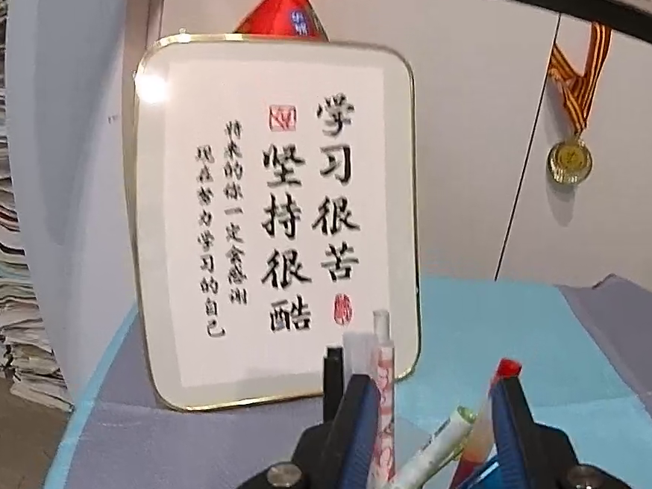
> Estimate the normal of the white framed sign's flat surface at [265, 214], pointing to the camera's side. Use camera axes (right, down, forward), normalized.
x=0.24, y=0.03, z=-0.97
